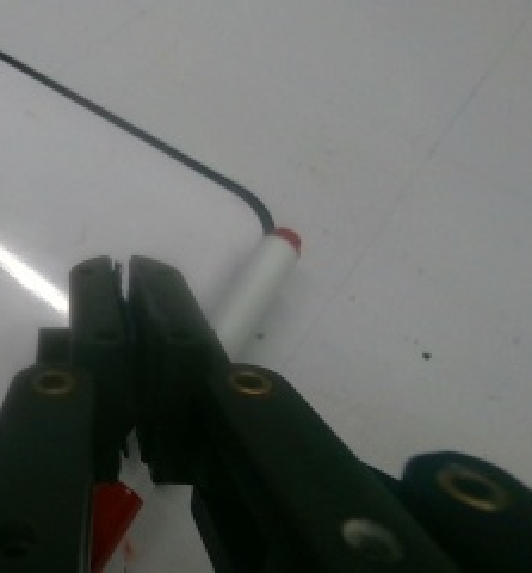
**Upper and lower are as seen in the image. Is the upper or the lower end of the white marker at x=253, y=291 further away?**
Upper

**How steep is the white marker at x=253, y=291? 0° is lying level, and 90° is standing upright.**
1°

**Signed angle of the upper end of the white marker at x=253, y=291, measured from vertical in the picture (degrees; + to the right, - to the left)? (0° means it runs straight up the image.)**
32

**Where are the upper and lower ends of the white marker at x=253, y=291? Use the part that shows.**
x=291, y=230 and x=217, y=350

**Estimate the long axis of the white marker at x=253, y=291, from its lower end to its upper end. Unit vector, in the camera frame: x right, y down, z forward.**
(0.39, -0.68, 0.63)

